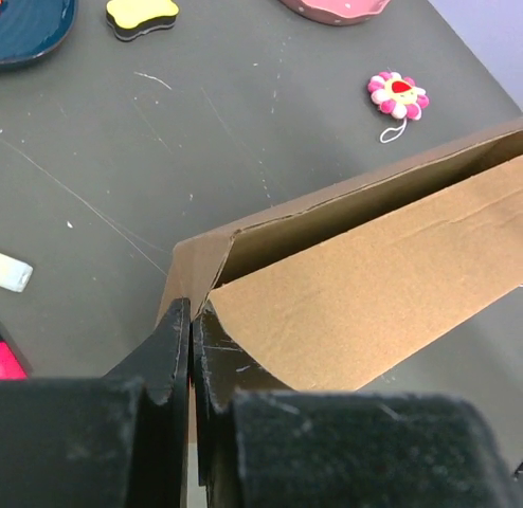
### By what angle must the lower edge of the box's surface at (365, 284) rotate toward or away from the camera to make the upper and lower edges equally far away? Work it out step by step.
Normal (right, down, forward): [0.33, -0.41, -0.85]
Result: Turn it away from the camera by 24 deg

